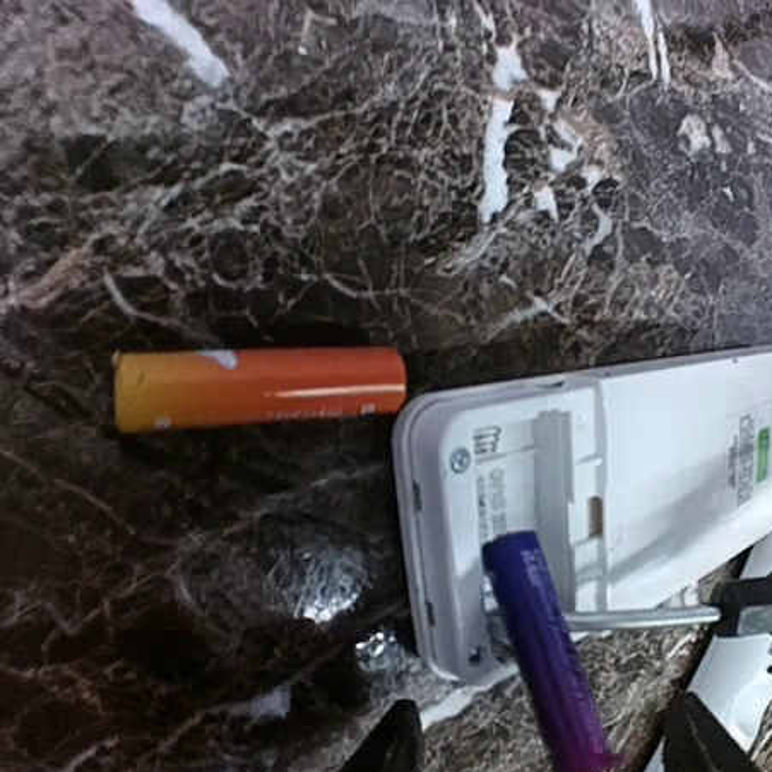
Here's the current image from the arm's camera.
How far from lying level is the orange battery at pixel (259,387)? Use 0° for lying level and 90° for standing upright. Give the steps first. Ends: right (405,379); left (114,396)
Axis, left to right (right, down, forward): x=0.89, y=-0.05, z=0.45
Up: x=0.45, y=0.06, z=-0.89
Result: 0 degrees
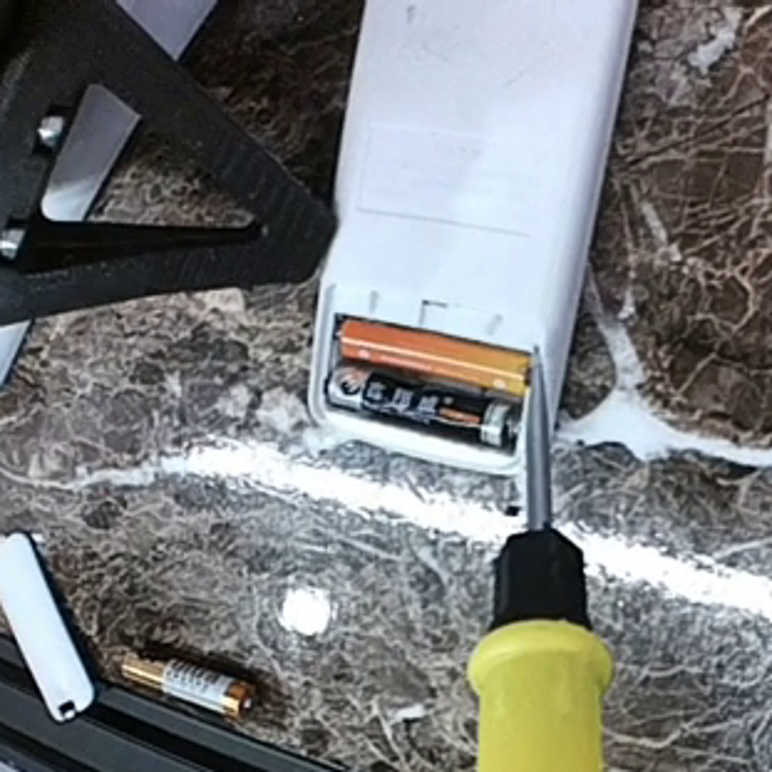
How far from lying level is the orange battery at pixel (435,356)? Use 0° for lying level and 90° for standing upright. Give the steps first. Ends: left (338,337); right (531,377)
Axis, right to left (right, down, forward): x=-0.90, y=-0.20, z=0.38
Up: x=-0.41, y=0.12, z=-0.90
Result: 0 degrees
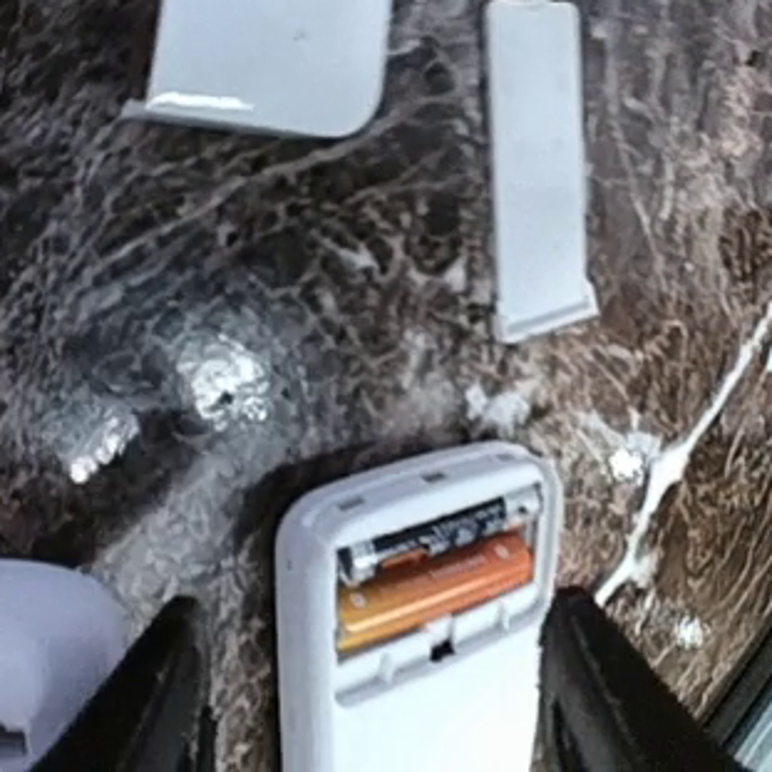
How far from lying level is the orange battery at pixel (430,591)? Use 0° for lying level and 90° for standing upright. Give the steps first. Ends: left (329,626); right (531,552)
Axis, right to left (right, down, forward): x=-0.80, y=0.15, z=-0.58
Up: x=0.61, y=0.24, z=-0.75
Result: 1 degree
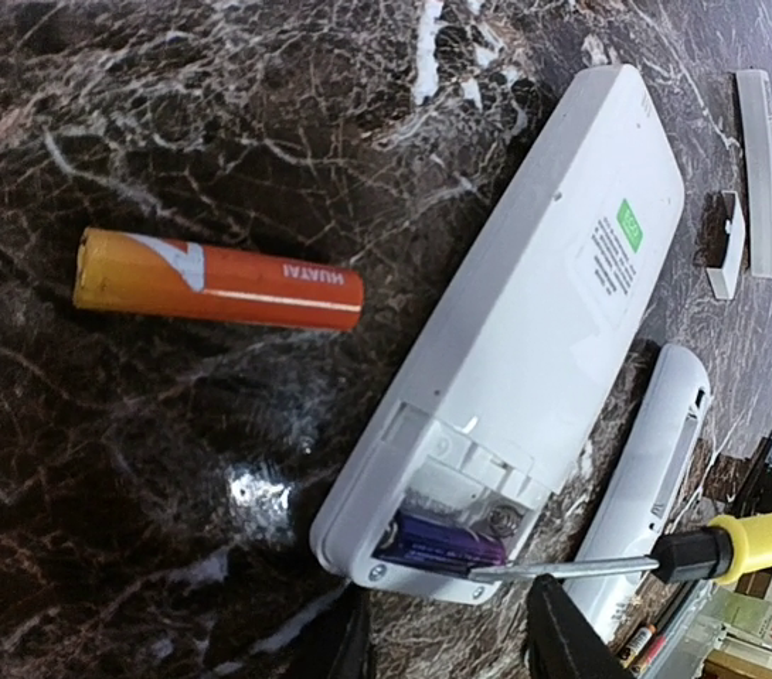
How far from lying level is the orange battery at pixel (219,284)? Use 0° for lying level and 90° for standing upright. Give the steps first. Ends: left (76,265); right (361,305)
Axis, right to left (right, down, forward): x=-0.79, y=-0.08, z=-0.61
Up: x=0.60, y=0.14, z=-0.79
Result: 0 degrees
